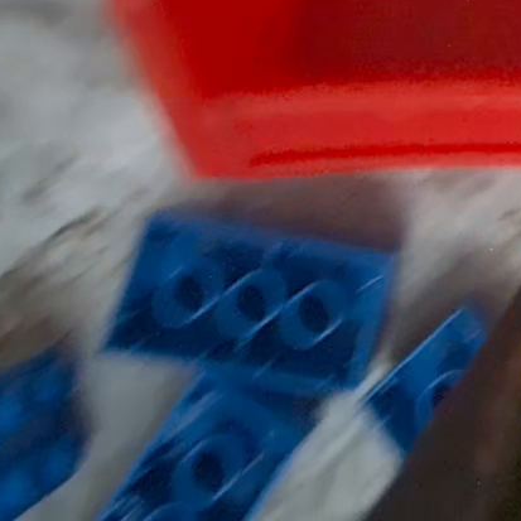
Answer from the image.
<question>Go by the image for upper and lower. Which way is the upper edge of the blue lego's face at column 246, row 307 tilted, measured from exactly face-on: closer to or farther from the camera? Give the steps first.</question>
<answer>Normal (right, down, forward): [-0.33, 0.14, -0.93]
Result: closer</answer>
